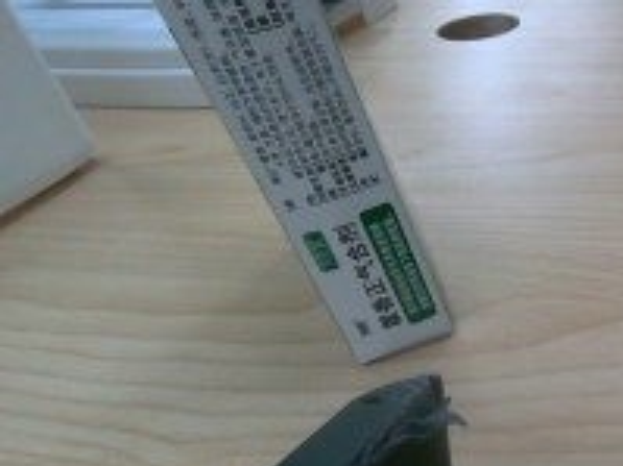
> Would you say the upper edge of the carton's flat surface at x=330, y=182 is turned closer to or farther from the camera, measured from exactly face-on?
closer
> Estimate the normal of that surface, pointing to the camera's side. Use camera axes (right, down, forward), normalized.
x=0.06, y=0.44, z=-0.90
